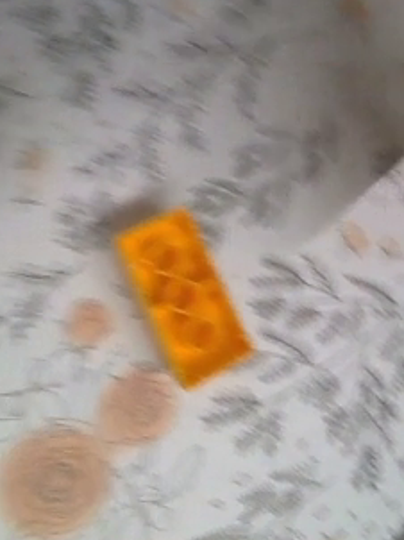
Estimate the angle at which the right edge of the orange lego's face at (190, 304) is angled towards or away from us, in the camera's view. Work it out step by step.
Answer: Normal (right, down, forward): x=0.22, y=-0.05, z=-0.97
Result: away from us by 12°
